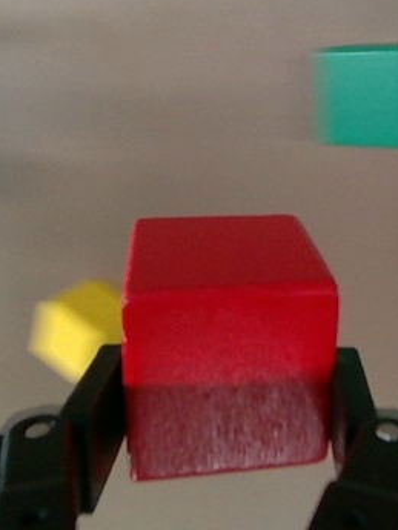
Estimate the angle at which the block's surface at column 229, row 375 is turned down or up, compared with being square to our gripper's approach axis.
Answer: down by 5°
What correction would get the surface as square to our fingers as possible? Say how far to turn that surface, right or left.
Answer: turn it left by 5°
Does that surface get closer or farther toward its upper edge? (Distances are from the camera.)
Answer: closer
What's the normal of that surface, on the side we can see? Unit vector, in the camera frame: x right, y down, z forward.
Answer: x=-0.01, y=0.37, z=-0.93
